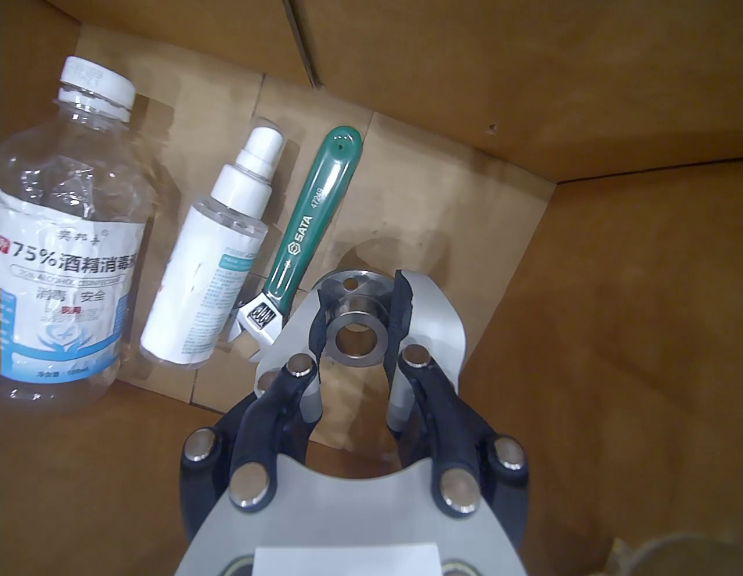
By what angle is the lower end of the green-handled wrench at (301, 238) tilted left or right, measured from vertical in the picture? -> left by 24 deg
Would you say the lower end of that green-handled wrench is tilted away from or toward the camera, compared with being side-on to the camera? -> away from the camera
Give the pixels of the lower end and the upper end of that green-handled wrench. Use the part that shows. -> (254, 345) and (351, 126)
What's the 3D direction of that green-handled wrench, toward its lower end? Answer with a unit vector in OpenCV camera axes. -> x=-0.46, y=0.86, z=0.23
